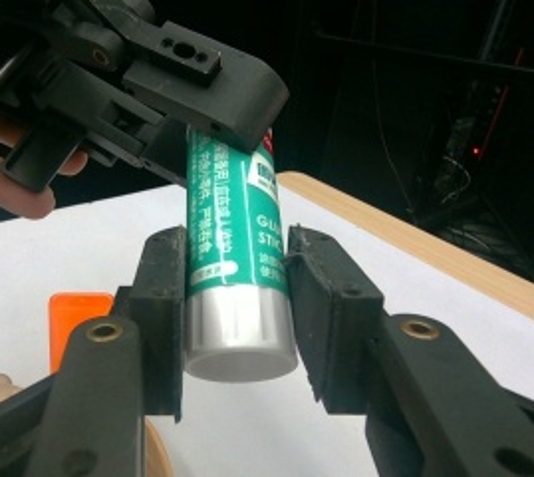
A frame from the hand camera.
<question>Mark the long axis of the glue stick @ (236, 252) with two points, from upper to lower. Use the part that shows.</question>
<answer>(227, 125) and (245, 381)</answer>
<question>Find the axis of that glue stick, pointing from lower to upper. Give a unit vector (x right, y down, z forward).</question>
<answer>x=-0.10, y=-0.89, z=0.44</answer>
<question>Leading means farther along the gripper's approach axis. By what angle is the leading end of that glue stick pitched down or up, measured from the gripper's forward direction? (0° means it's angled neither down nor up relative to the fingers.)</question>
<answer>45° up.</answer>
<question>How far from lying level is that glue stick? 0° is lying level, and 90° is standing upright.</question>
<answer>33°.</answer>
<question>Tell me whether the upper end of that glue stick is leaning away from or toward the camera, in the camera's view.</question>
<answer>Away.</answer>
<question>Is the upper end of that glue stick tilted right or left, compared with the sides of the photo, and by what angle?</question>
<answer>4° left.</answer>
